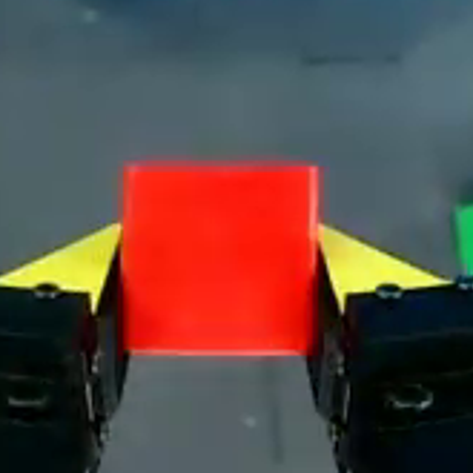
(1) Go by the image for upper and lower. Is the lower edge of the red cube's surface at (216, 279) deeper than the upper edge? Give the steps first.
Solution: Normal (right, down, forward): [0.06, 0.18, -0.98]
Result: yes
